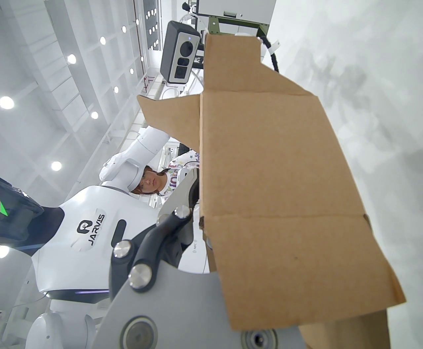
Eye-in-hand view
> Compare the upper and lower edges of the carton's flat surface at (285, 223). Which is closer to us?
lower
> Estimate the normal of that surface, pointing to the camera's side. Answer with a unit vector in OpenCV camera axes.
x=0.03, y=-0.48, z=-0.88
